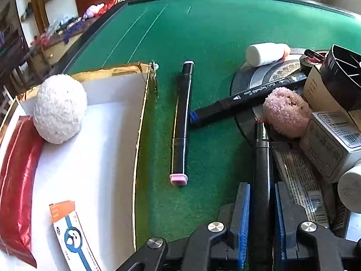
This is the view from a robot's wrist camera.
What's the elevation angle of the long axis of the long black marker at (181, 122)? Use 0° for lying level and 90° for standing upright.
0°
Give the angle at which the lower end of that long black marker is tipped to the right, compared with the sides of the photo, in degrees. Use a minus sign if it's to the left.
-4
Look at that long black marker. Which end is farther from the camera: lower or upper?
The upper end
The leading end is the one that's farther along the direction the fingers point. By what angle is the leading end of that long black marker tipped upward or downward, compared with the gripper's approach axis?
43° upward
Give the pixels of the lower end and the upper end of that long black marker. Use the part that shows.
(179, 185) and (188, 60)
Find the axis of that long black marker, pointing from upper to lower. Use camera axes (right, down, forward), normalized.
x=-0.05, y=0.82, z=-0.56
